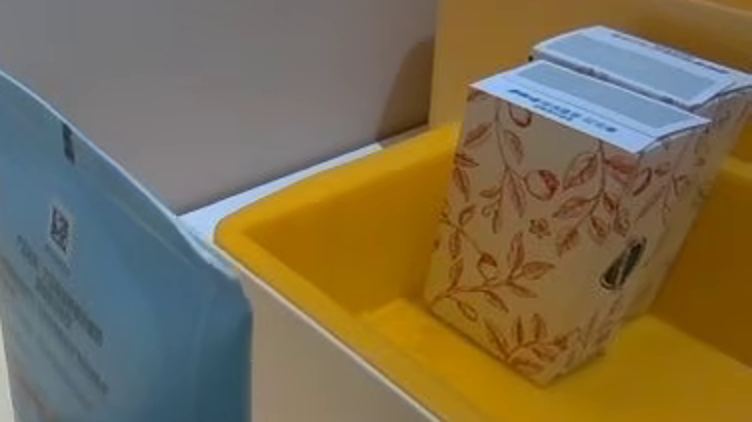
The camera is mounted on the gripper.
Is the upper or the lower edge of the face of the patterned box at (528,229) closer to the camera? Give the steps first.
Normal (right, down, forward): (-0.71, 0.30, -0.64)
Result: upper
